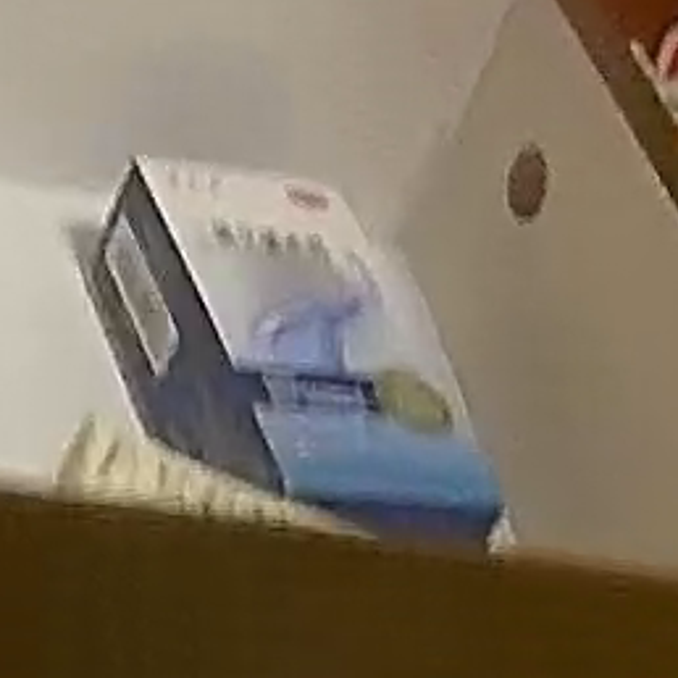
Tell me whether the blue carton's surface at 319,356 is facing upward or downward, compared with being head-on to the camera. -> Up.
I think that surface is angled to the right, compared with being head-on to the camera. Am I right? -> Yes.
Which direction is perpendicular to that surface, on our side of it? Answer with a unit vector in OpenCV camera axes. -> x=0.41, y=-0.73, z=-0.55
